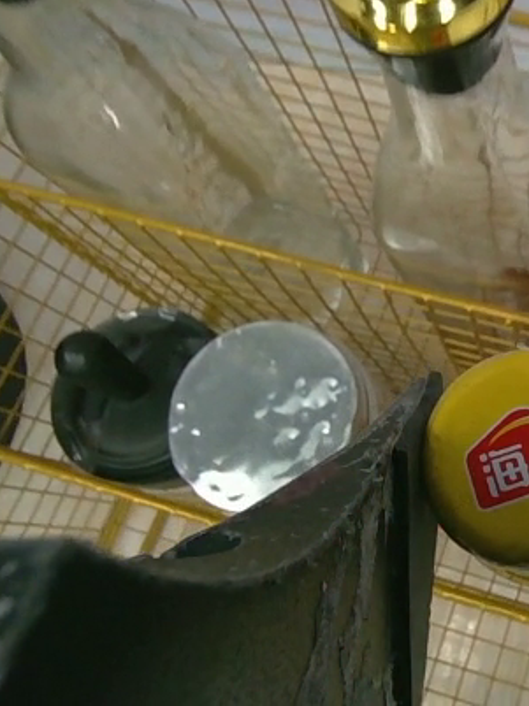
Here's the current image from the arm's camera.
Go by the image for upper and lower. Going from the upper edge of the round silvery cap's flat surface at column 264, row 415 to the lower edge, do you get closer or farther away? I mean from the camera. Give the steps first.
Normal (right, down, forward): [-0.37, -0.27, -0.89]
Result: closer
